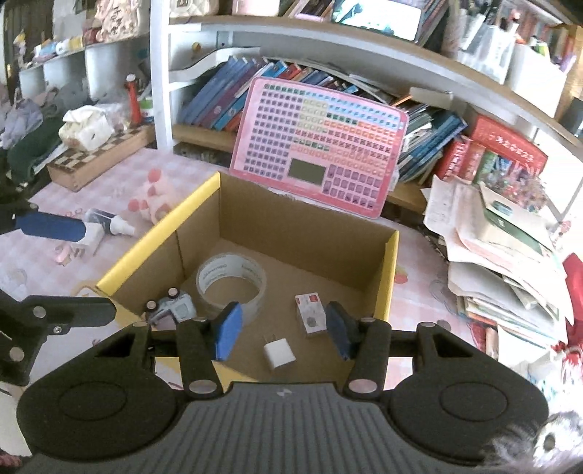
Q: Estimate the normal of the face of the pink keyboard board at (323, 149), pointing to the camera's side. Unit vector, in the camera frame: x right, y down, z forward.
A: x=-0.23, y=0.27, z=-0.94
